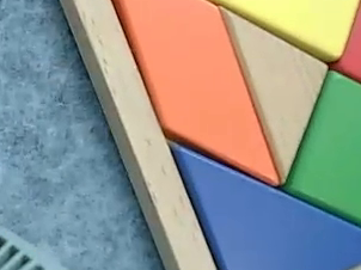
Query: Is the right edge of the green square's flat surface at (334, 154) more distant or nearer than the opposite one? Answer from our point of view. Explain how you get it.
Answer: Normal (right, down, forward): x=0.45, y=-0.05, z=-0.89
Result: More distant.
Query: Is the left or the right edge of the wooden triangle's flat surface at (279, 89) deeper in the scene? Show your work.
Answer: Normal (right, down, forward): x=0.46, y=-0.07, z=-0.88
Result: The right edge.
